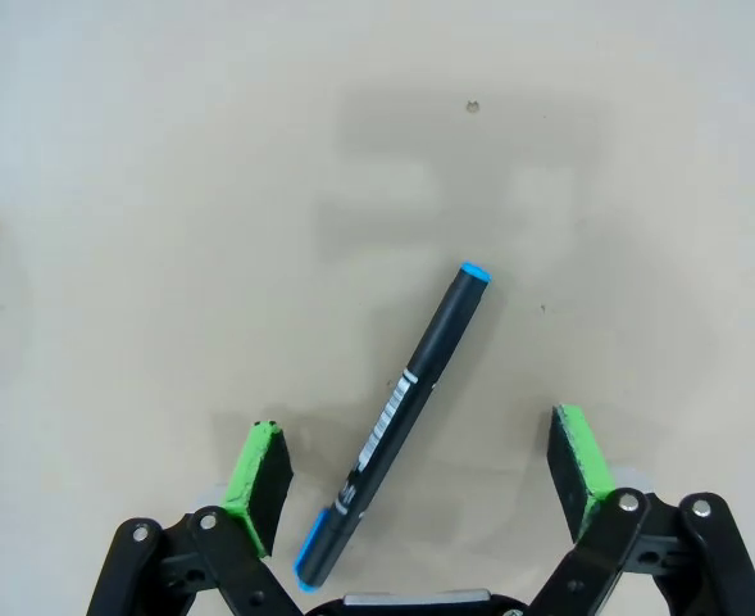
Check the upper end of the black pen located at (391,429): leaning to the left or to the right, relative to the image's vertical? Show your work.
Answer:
Ends: upper (479,267); lower (300,588)
Result: right
